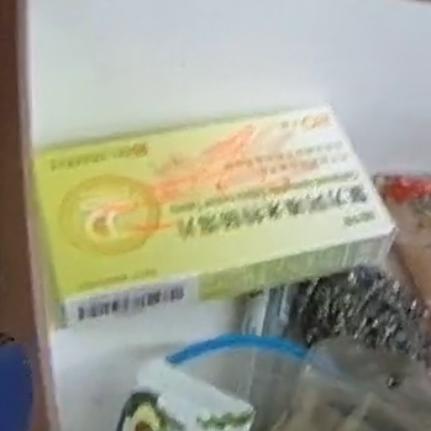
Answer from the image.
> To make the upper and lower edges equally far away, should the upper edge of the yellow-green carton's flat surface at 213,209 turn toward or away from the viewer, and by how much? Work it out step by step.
Normal (right, down, forward): (0.05, -0.60, -0.80)
Result: Turn it 37 degrees toward the viewer.
